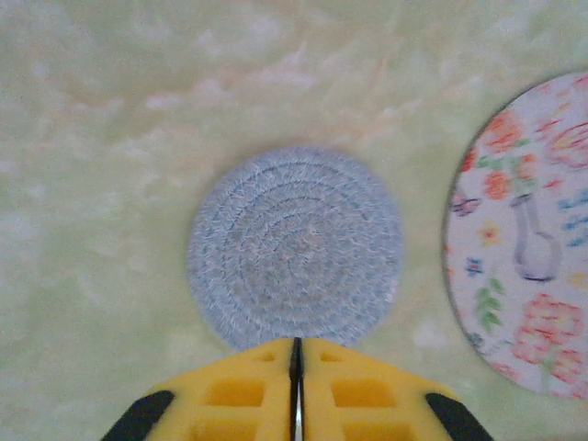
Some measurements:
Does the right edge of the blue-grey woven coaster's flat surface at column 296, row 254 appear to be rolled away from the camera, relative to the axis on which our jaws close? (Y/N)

Y

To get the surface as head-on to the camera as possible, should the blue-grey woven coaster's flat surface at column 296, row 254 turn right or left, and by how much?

turn it 9 deg left

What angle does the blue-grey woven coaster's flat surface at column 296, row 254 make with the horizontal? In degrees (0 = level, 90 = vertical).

1 deg

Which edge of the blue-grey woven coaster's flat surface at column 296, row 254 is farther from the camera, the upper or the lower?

lower

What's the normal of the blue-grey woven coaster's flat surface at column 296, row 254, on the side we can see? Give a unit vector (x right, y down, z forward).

(0.14, 0.12, -0.98)

